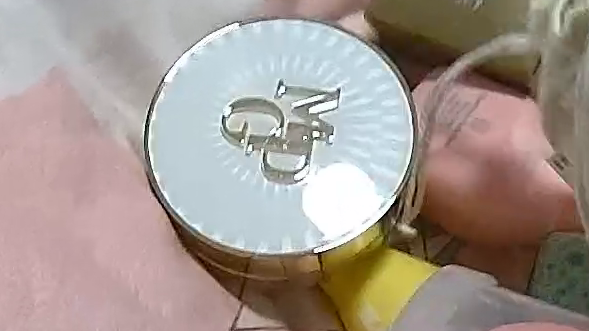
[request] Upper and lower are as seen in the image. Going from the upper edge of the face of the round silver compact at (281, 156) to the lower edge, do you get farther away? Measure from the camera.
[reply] No.
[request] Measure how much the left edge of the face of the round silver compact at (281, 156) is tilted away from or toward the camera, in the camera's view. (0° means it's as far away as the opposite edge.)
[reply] 2 degrees away.
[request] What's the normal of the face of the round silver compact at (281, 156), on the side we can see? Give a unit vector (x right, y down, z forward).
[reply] [-0.02, -0.46, -0.89]
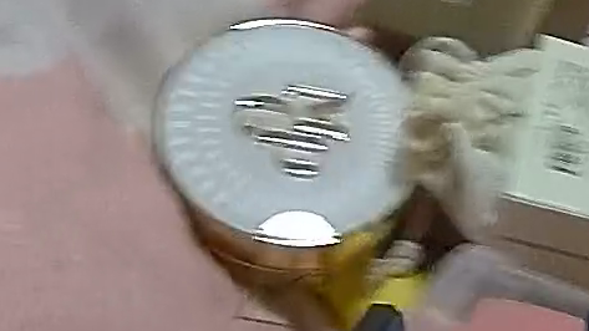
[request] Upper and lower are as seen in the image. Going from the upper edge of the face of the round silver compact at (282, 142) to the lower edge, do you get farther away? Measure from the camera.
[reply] No.
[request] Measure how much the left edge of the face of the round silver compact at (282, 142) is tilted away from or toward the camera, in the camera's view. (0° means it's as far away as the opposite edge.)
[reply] 4 degrees toward.
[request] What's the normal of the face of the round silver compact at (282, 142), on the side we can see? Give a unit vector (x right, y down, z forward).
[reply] [0.06, -0.51, -0.86]
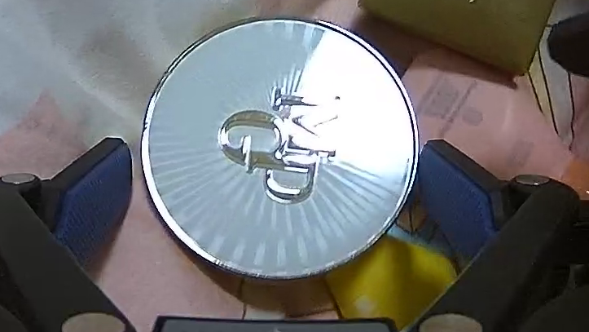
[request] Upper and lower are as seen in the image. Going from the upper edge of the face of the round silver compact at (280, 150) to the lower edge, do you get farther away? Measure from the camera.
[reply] No.
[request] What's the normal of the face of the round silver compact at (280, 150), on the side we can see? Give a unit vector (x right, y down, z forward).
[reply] [0.02, -0.22, -0.98]
